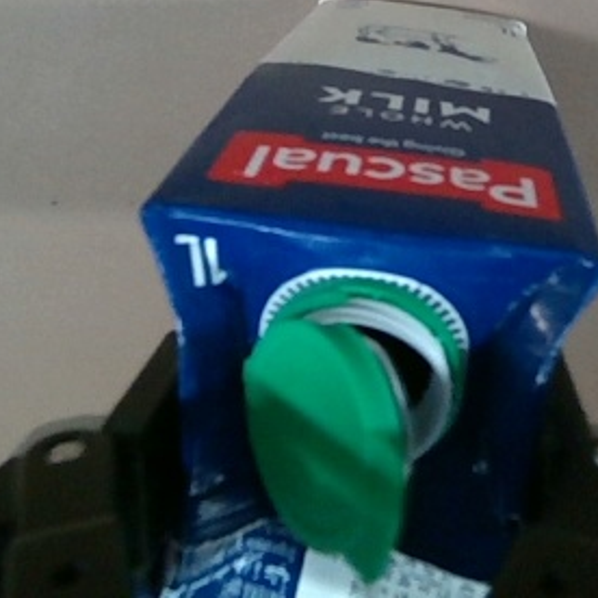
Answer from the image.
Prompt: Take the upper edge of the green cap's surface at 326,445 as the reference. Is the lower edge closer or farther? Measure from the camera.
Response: Farther.

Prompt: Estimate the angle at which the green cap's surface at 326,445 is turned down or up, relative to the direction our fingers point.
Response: 4° down.

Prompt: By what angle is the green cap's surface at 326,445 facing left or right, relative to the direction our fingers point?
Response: 23° left.

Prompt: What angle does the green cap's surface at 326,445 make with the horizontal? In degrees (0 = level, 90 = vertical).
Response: 23°.

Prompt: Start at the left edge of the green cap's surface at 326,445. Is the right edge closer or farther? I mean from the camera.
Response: Closer.

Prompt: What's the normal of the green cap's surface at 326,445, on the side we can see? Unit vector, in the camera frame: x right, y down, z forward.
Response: x=-0.51, y=0.36, z=-0.78

